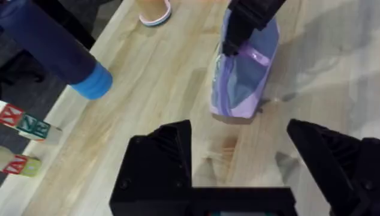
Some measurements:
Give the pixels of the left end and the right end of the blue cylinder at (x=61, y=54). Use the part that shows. (x=4, y=2) and (x=105, y=93)
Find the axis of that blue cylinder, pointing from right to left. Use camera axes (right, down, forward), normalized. [-0.35, -0.53, -0.78]
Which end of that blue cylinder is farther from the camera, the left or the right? The right end.
